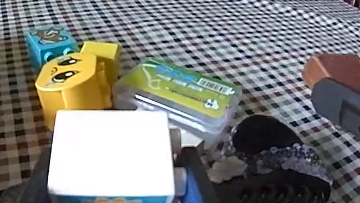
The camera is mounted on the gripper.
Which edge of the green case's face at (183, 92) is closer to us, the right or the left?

left

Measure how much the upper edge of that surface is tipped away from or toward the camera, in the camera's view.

56° away

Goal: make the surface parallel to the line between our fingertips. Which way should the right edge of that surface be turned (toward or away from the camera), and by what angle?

0°

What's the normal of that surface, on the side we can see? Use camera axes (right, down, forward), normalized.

x=0.12, y=-0.80, z=-0.58

